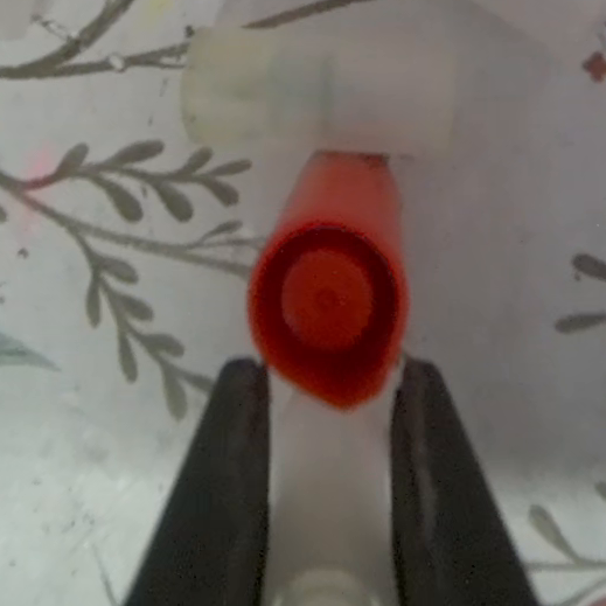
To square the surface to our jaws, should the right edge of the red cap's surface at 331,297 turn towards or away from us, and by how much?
turn it 6 degrees away from us
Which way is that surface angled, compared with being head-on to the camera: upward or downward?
down
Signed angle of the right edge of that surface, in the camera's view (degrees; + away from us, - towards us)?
-6
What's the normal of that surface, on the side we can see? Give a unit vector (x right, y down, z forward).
[-0.13, 0.38, -0.92]
